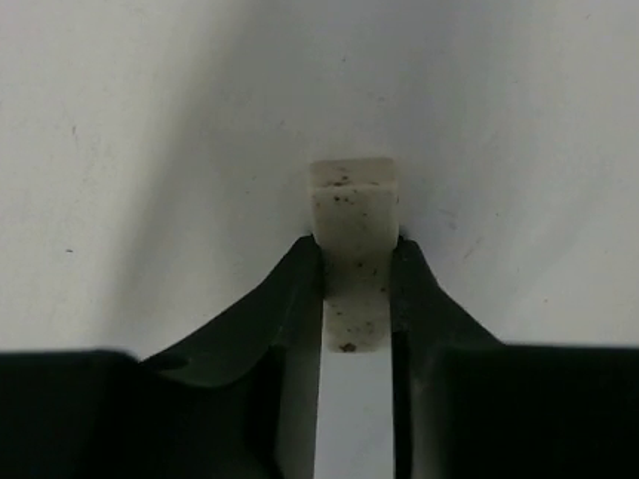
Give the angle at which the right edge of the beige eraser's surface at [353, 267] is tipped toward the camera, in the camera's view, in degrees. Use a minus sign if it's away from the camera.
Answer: 0
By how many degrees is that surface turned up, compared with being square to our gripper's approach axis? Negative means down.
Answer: 19
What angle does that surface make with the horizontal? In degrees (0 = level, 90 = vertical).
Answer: 3 deg.
